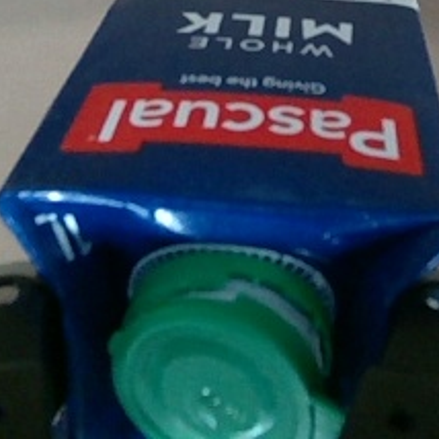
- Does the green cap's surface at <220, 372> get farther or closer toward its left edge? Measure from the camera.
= farther
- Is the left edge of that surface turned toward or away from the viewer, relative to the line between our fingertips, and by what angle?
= away by 9 degrees
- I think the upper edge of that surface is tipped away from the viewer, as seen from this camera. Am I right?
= no
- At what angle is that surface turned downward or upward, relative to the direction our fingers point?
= down by 12 degrees
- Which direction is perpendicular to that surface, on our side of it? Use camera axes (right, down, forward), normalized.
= (-0.24, 0.57, -0.78)
